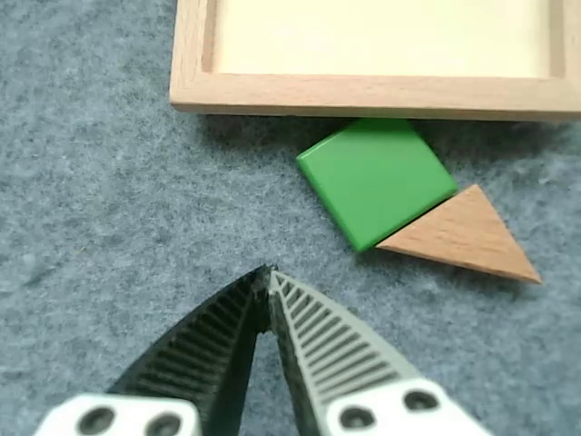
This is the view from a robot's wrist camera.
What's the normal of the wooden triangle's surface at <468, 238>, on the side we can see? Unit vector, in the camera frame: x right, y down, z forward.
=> [-0.06, -0.07, -1.00]
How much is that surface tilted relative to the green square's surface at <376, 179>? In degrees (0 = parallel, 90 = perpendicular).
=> 2°
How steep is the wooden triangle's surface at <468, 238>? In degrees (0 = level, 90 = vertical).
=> 3°
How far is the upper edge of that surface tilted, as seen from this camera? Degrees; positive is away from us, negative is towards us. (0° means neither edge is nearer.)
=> 2
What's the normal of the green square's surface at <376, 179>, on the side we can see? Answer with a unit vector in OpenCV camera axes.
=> [-0.08, -0.08, -0.99]
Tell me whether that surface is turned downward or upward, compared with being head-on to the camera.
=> up
